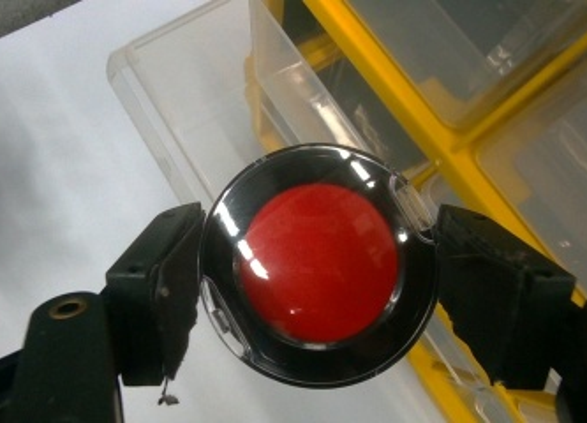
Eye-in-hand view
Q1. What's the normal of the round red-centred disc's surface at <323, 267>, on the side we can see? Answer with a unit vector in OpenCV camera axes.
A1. [0.04, -0.08, -1.00]

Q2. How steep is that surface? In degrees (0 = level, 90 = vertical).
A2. 11°.

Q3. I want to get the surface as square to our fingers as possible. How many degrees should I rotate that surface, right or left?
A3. 0°.

